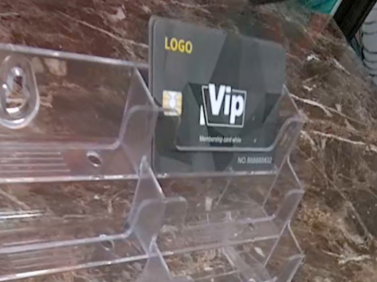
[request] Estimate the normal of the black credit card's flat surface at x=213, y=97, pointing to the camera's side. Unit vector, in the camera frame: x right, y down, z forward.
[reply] (0.63, 0.06, -0.77)
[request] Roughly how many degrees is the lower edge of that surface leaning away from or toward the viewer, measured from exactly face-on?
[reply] away by 2 deg
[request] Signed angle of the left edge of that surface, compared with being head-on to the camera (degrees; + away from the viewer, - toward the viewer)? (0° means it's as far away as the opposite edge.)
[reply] -42
